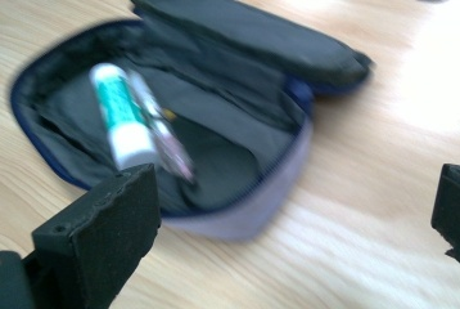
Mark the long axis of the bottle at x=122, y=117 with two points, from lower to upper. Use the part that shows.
x=140, y=168 and x=103, y=63
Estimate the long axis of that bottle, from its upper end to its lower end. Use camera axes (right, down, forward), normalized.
[0.42, 0.68, -0.60]
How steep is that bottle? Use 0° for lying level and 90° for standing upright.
2°
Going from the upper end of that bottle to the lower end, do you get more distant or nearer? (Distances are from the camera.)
nearer
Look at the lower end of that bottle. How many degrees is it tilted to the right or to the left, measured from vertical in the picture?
right by 19°
